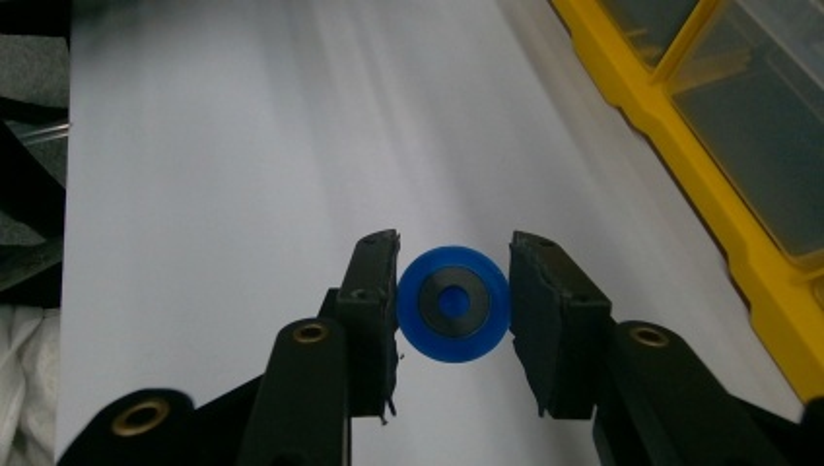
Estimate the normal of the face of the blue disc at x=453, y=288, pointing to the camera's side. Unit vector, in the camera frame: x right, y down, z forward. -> [-0.09, -0.20, -0.98]
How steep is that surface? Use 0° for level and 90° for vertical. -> 12 deg
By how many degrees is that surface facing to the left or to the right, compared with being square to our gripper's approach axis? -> 6 deg to the left
